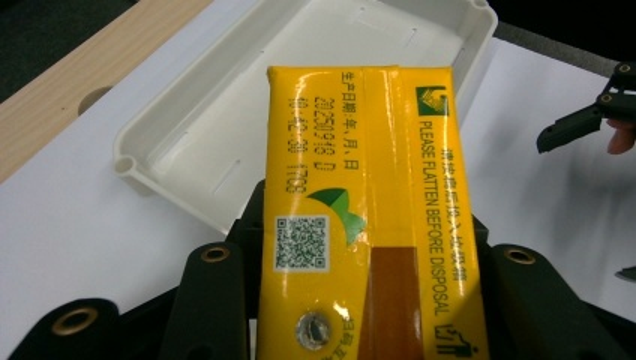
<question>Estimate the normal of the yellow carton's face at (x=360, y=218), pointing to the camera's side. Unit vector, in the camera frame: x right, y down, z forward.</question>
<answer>[0.02, -0.26, -0.97]</answer>
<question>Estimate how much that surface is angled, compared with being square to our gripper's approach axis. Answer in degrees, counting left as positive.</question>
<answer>-1</answer>
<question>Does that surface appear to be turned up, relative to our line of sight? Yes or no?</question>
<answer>Yes.</answer>
